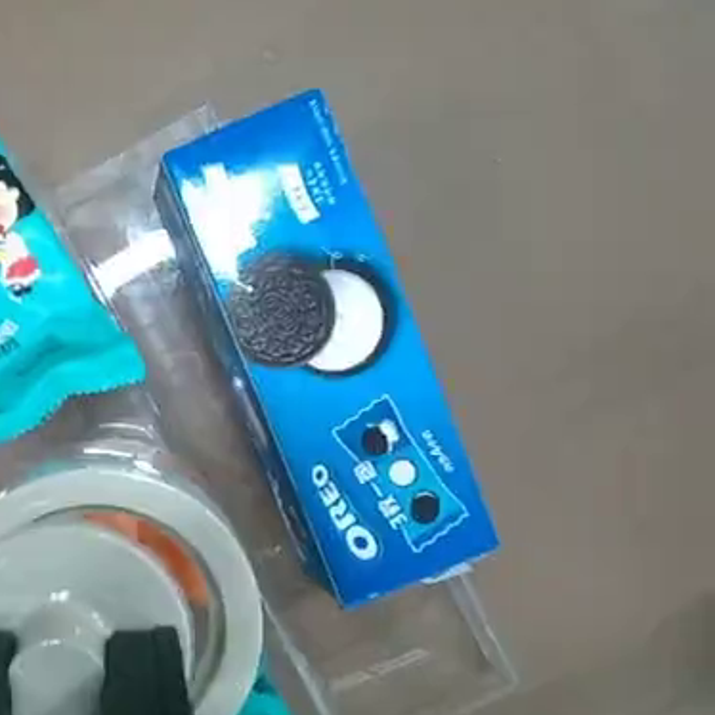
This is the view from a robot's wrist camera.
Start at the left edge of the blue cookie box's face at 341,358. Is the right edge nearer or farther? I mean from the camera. farther
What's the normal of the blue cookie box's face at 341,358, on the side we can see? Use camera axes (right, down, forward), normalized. [0.29, -0.04, -0.96]
